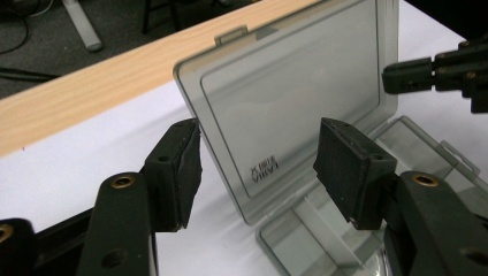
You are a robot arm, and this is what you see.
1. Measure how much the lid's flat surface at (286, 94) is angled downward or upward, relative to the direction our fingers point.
Down by 3 deg.
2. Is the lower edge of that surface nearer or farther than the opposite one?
Farther.
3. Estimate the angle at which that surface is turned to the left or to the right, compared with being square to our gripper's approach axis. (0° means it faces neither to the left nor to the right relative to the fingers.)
Right by 32 deg.
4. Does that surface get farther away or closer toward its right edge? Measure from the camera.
Farther away.
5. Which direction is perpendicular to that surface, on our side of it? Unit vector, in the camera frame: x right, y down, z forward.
(0.53, 0.30, -0.79)
